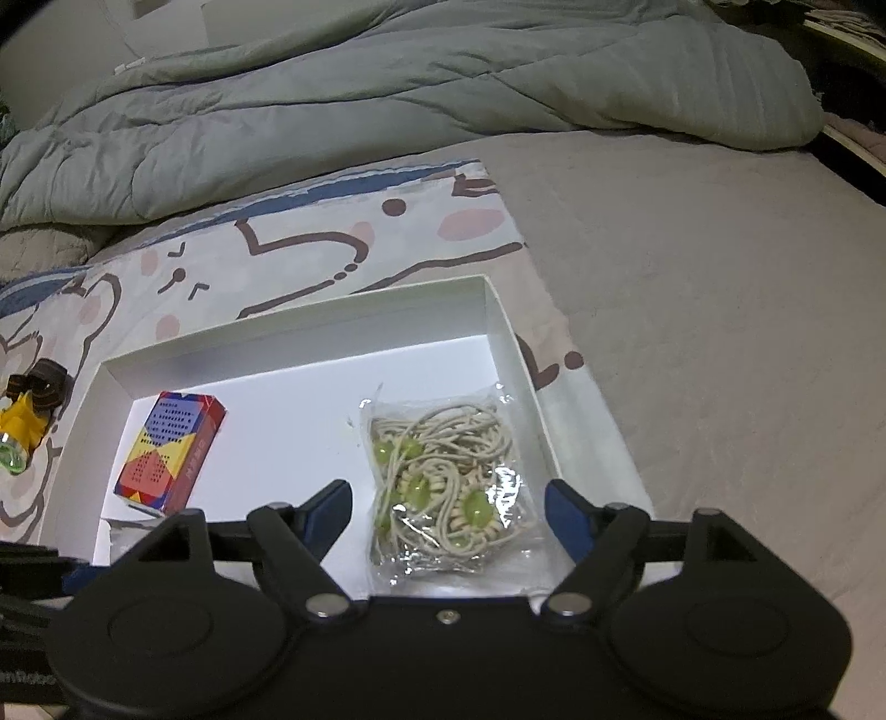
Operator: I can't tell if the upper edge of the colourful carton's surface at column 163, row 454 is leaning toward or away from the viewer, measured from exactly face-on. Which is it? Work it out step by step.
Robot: Normal (right, down, forward): [-0.09, -0.66, -0.74]
Result: Away
